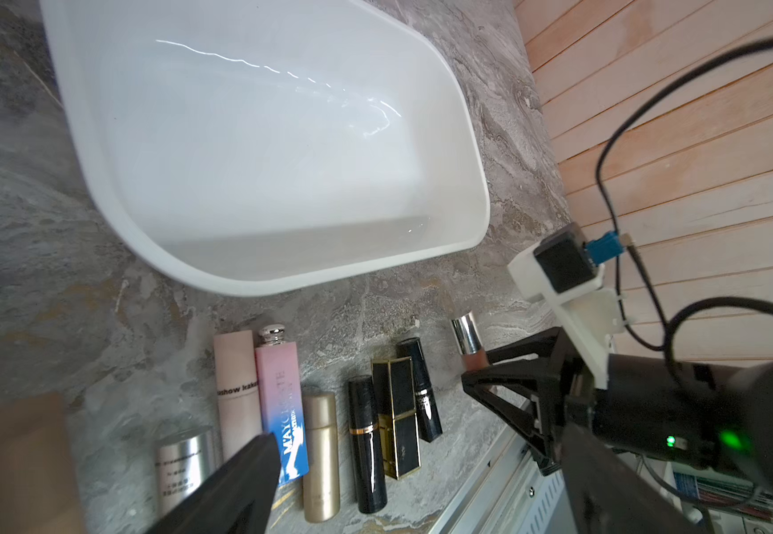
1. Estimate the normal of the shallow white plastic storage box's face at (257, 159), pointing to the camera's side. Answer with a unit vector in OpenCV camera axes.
x=0.60, y=-0.19, z=-0.77
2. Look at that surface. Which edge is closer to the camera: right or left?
Left.
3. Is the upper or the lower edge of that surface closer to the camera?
Lower.
